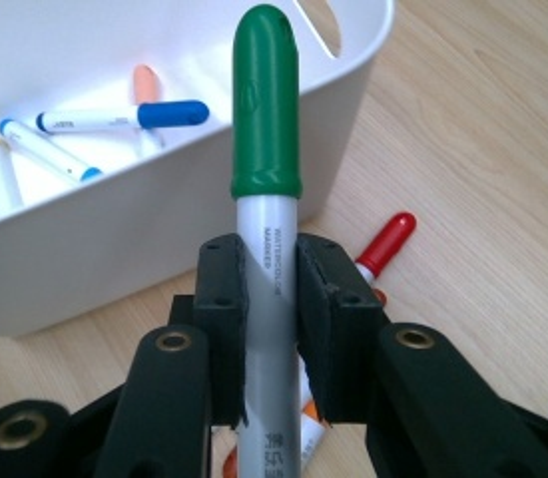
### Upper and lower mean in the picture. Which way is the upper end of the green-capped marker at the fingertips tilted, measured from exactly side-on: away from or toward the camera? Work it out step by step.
Ends: upper (266, 6); lower (269, 197)
Axis, lower to upper (right, down, forward): (-0.01, -1.00, 0.07)
Result: Away from the camera

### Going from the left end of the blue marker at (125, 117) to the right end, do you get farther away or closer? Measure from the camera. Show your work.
Ends: right (208, 111); left (37, 123)
Axis, left to right (right, down, forward): (0.95, 0.05, -0.29)
Result: Closer

